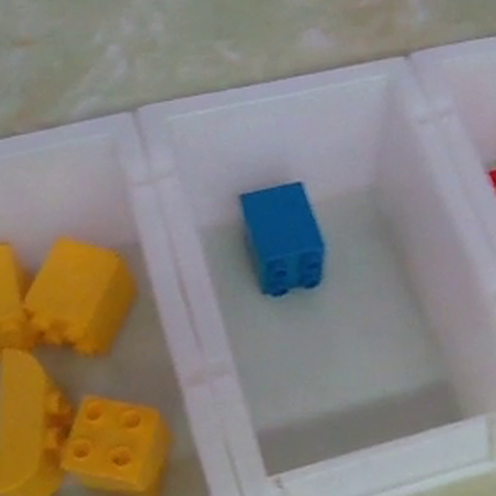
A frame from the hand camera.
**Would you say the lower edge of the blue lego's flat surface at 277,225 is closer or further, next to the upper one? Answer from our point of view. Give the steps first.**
Normal (right, down, forward): (-0.06, -0.53, -0.84)
Result: Closer.

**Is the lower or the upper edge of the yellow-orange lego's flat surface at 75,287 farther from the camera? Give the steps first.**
Normal (right, down, forward): (-0.05, -0.52, -0.85)
Result: The upper edge.

